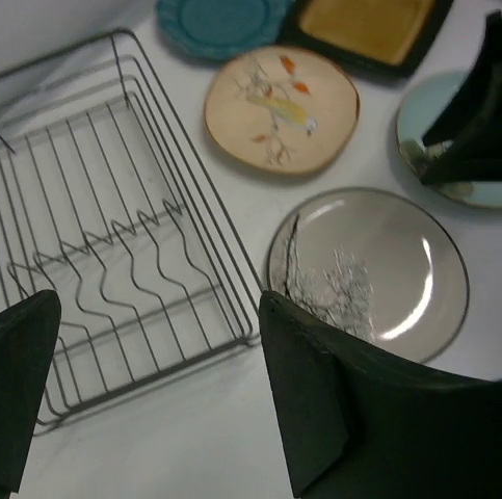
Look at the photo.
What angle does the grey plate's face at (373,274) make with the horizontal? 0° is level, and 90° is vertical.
1°
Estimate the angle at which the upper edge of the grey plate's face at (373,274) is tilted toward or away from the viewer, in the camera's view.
18° away
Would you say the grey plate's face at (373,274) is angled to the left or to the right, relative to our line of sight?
right
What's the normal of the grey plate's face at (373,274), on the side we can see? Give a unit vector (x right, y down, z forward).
[0.07, -0.34, -0.94]
